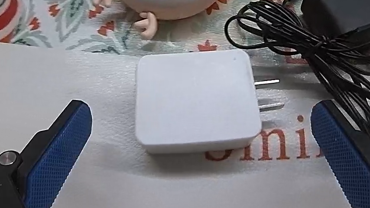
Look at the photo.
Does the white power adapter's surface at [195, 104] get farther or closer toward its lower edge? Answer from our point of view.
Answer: Closer.
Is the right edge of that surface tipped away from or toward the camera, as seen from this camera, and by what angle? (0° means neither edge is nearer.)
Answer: 1 degree toward the camera.
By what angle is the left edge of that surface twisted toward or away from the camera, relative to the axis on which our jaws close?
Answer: 1 degree away from the camera.
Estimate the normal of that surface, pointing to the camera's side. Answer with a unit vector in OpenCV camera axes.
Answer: x=-0.05, y=-0.32, z=-0.95
